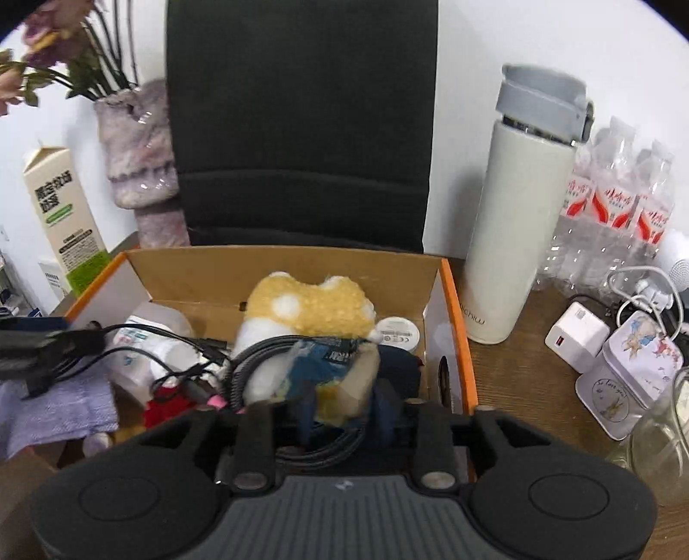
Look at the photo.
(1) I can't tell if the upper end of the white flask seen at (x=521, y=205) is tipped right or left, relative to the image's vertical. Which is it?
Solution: Right
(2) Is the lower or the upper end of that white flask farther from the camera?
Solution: Lower
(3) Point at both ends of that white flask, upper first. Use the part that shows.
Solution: (x=545, y=68) and (x=477, y=341)
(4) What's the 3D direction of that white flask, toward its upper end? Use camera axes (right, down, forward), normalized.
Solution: [-0.02, -0.79, -0.61]
